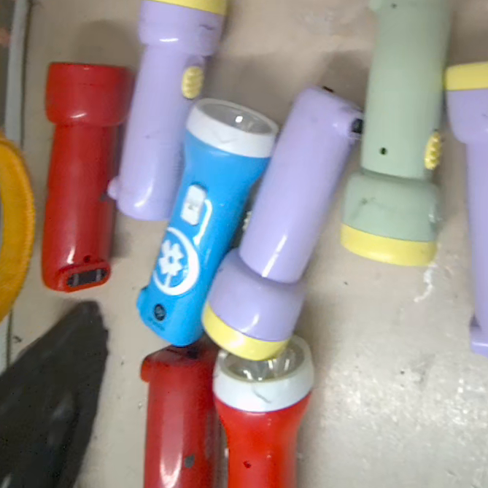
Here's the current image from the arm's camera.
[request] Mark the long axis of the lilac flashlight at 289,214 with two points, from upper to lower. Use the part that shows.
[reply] 334,92 and 237,356
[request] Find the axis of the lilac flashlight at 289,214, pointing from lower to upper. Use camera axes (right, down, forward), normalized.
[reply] (0.35, -0.89, -0.29)
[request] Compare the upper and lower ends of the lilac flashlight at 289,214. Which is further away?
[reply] the lower end
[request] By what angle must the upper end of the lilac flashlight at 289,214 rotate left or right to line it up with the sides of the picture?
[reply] turn it 20° left
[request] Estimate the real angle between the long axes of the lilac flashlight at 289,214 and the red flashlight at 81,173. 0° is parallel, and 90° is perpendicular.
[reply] 17°
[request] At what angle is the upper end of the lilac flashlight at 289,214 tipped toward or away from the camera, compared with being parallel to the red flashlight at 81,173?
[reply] 4° away from the camera
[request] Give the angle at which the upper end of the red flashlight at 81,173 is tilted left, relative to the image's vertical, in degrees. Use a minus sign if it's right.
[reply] -4
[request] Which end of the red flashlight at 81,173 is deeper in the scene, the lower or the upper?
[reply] the lower end
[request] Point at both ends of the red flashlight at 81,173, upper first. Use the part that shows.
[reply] 89,64 and 72,291
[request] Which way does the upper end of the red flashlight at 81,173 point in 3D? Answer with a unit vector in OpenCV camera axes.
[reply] (0.06, -0.94, -0.34)
